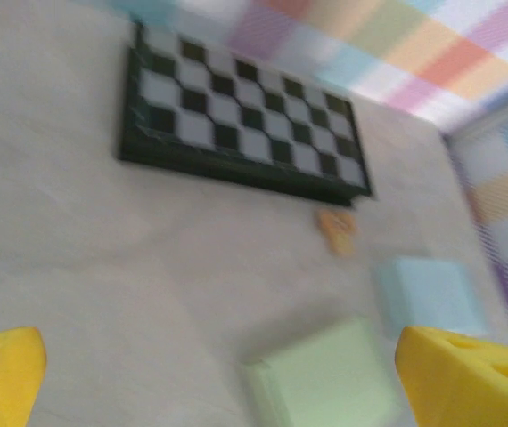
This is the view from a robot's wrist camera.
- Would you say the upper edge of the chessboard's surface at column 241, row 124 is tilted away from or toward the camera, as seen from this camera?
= Away.
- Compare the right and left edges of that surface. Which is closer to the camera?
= Left.
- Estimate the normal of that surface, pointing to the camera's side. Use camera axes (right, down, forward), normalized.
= x=0.53, y=-0.38, z=-0.76
